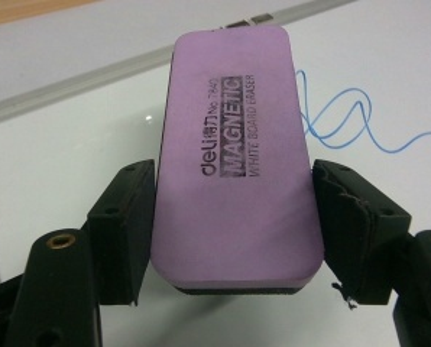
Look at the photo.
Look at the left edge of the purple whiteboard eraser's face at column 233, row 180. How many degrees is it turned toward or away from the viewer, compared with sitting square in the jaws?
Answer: 4 deg away from the viewer
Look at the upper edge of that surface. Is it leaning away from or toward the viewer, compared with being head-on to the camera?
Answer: away from the viewer
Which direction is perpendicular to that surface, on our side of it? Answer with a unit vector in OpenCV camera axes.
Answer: x=-0.03, y=-0.47, z=-0.88
